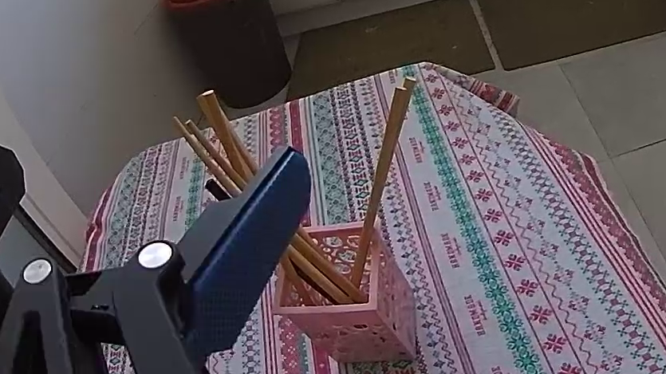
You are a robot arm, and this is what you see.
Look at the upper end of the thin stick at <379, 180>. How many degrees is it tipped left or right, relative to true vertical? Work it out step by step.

Ends: upper <407, 76>; lower <355, 284>
Axis, lower to upper (right, down, forward): x=0.21, y=-0.87, z=-0.45
Up: x=-0.34, y=-0.64, z=-0.68
Result: 36° right

